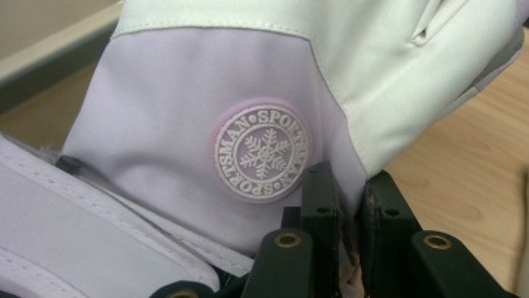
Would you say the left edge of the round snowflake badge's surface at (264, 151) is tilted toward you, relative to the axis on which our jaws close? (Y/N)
Y
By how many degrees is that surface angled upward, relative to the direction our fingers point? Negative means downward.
-3
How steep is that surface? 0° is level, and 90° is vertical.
54 deg
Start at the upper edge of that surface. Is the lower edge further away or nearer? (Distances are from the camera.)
further away
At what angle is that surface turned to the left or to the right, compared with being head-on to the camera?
2 deg right
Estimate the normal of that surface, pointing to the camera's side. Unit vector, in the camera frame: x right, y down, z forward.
(0.04, 0.27, -0.96)
